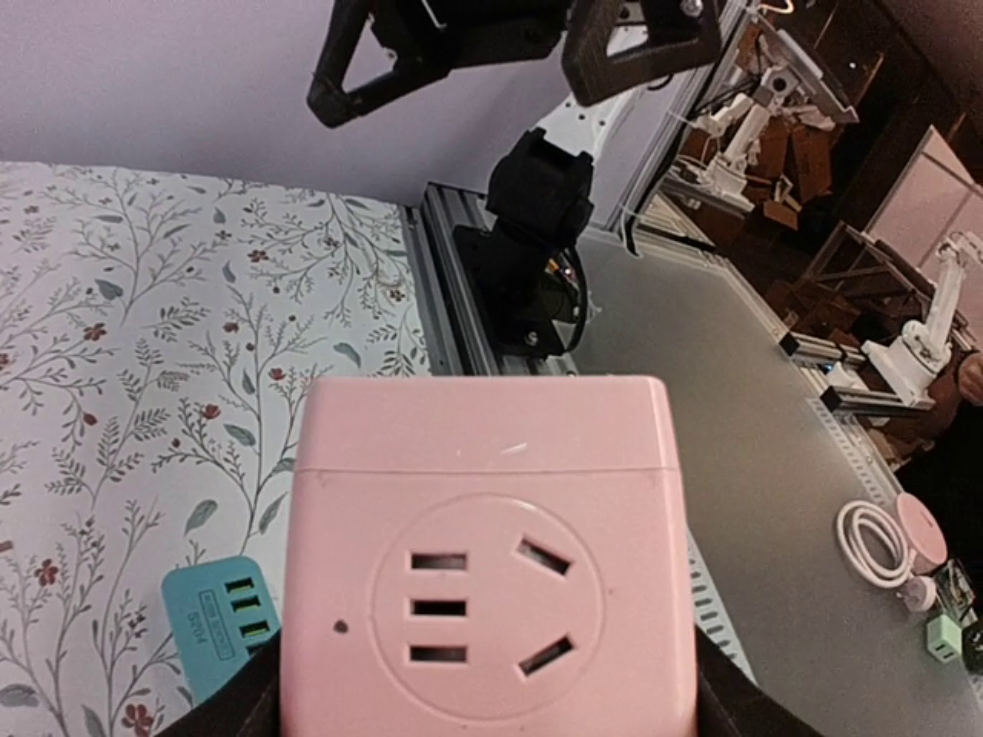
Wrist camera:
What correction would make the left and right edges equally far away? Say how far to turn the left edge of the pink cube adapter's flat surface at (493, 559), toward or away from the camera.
turn it away from the camera by 1 degree
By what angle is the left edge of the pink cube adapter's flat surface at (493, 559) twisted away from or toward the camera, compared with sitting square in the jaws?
0 degrees
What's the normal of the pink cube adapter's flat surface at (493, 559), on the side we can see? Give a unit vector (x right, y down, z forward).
[0.01, -0.45, -0.89]
